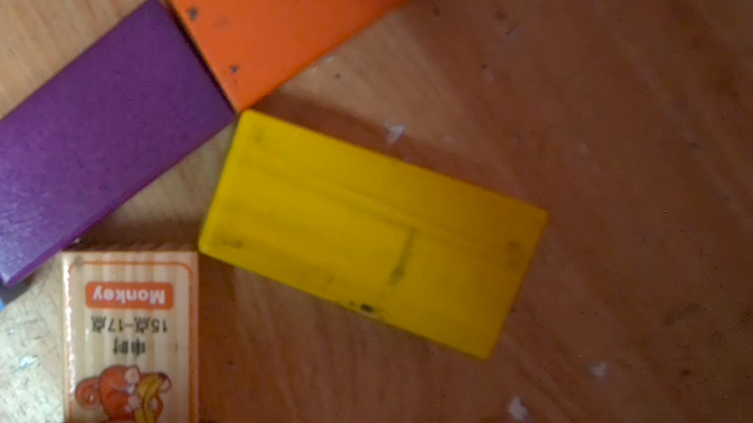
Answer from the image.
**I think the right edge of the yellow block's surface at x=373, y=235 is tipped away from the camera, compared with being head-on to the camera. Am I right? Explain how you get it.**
Normal (right, down, forward): (0.37, 0.03, -0.93)
Result: yes

